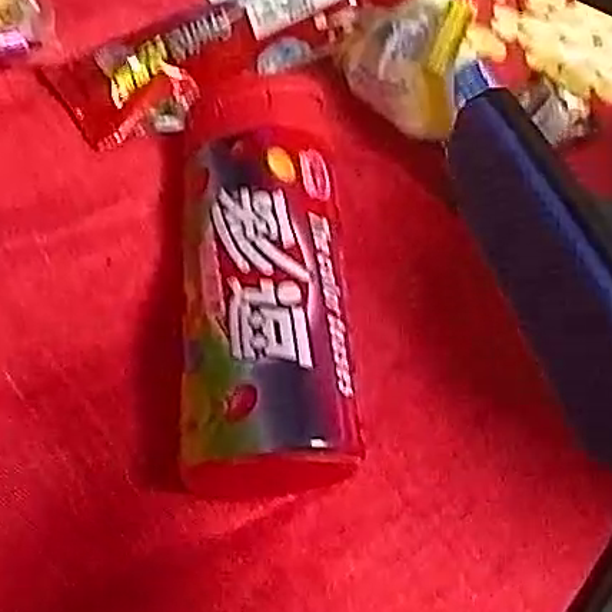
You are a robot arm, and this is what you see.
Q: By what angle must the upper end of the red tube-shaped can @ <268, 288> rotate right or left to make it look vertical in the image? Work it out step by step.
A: Ends: upper <254, 79>; lower <275, 495>
Result: Turn it right by 3 deg.
